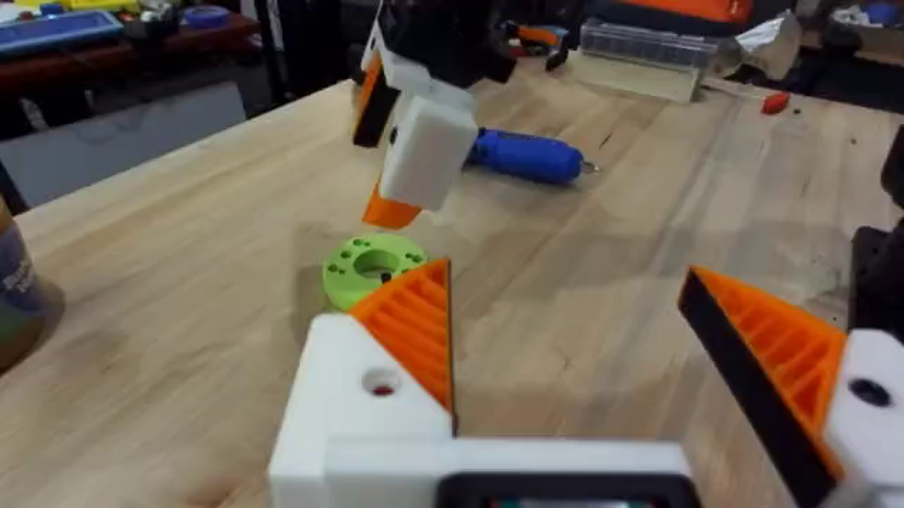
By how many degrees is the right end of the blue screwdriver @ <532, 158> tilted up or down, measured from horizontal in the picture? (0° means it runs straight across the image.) down by 11 degrees
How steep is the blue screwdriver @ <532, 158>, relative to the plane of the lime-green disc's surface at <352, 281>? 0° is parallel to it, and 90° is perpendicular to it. 0 degrees
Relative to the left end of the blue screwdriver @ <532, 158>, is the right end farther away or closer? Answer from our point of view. closer
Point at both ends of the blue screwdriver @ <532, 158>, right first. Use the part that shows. <596, 170> and <470, 146>
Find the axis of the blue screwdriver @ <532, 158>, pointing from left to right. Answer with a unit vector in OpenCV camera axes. x=0.92, y=0.25, z=-0.31
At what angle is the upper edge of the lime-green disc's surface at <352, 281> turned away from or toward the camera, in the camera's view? away by 49 degrees
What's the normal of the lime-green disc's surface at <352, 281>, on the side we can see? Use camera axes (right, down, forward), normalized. x=0.01, y=-0.79, z=-0.62
